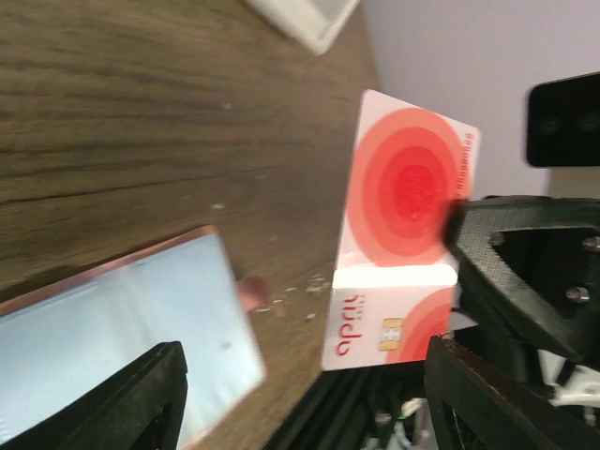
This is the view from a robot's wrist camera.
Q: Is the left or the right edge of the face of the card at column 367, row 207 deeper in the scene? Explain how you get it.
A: Normal (right, down, forward): x=0.42, y=0.07, z=-0.91
Result: right
